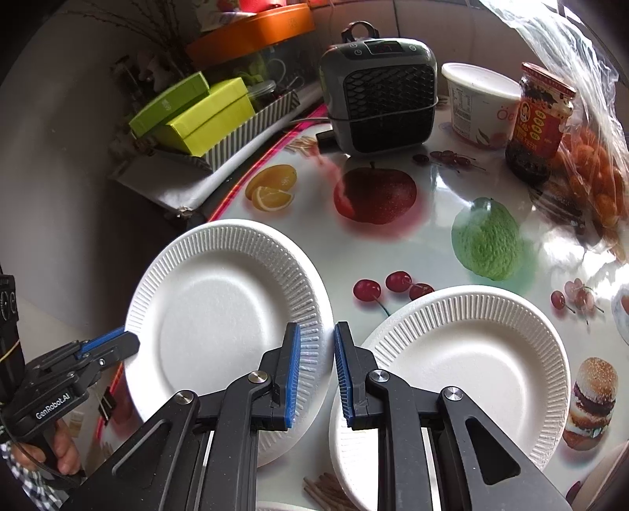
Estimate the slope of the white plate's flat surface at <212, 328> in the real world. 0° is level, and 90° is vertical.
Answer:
7°
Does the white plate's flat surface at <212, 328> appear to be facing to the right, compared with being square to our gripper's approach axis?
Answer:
Nope
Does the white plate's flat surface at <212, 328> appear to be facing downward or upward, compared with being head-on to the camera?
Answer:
Up
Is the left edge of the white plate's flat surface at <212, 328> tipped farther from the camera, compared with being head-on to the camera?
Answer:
Yep
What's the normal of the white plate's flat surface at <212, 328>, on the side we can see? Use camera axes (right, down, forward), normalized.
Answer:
(-0.22, -0.42, -0.88)
